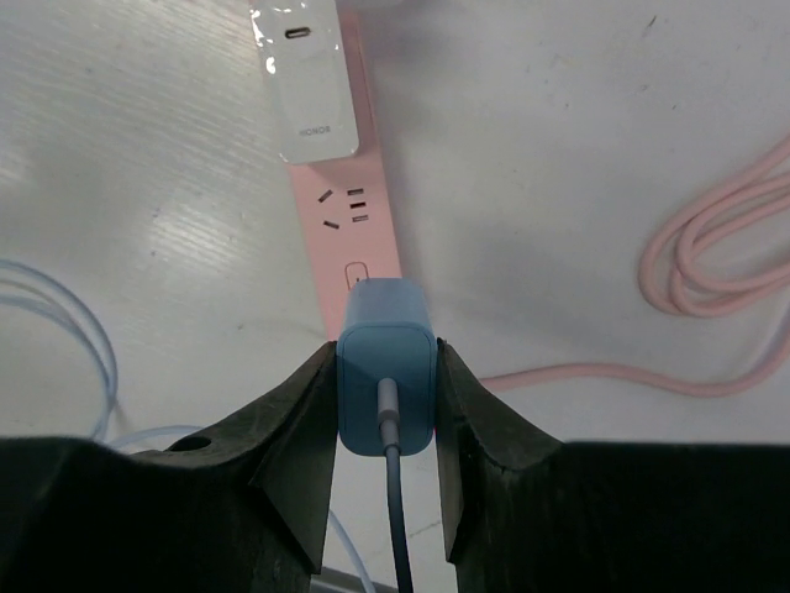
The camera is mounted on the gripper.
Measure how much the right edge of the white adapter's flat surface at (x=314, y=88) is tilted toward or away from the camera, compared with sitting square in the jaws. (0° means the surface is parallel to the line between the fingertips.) away from the camera by 4 deg
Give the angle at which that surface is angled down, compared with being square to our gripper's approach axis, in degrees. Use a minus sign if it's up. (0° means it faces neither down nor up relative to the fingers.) -34
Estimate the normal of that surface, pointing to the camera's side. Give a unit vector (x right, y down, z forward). x=0.05, y=0.28, z=-0.96
